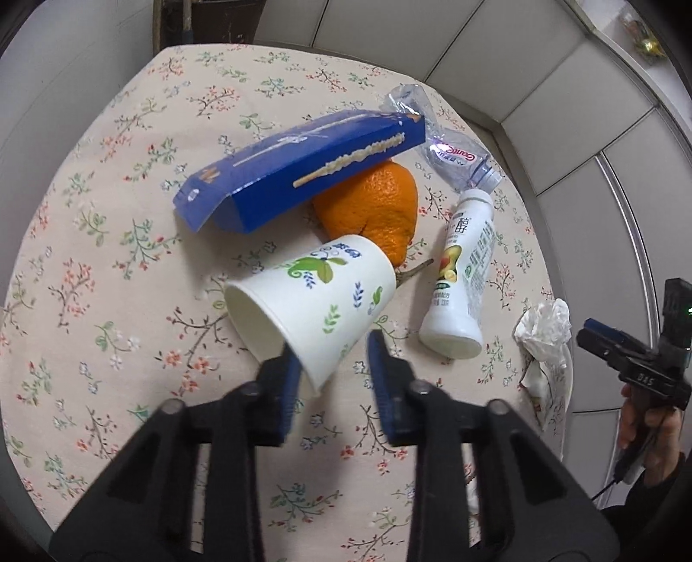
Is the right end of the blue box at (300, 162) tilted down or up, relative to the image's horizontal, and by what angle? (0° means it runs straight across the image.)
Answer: 23° up
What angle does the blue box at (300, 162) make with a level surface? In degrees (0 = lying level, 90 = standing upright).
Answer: 4°
